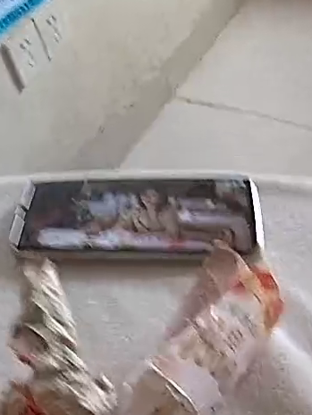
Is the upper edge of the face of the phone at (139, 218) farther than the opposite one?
yep

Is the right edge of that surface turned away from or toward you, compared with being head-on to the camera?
toward

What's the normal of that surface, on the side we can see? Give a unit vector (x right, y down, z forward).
x=-0.09, y=-0.74, z=-0.66

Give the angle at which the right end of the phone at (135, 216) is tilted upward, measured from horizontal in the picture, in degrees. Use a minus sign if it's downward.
2

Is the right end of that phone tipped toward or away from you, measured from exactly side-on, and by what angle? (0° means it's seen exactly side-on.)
toward by 7°

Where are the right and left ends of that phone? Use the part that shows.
(260, 214) and (8, 222)

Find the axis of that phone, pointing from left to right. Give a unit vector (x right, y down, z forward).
x=1.00, y=-0.05, z=-0.07

